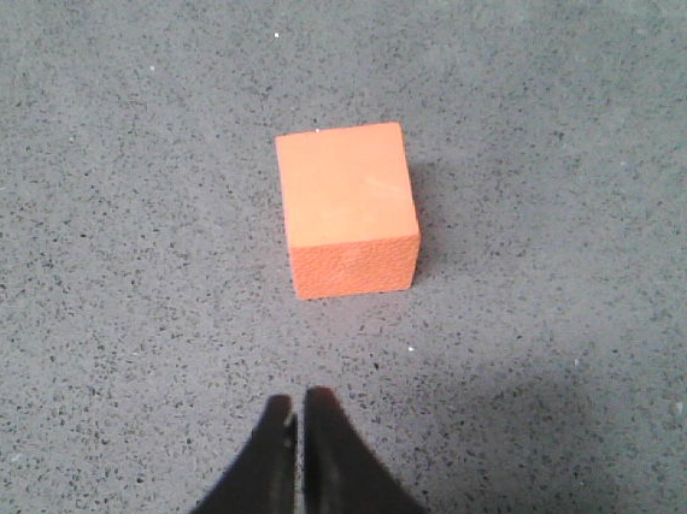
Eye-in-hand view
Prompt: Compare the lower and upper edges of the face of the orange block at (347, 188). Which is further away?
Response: Upper

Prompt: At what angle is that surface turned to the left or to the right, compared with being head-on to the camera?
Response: Right by 1 deg

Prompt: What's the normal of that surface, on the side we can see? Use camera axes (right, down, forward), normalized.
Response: x=0.01, y=-0.45, z=-0.89

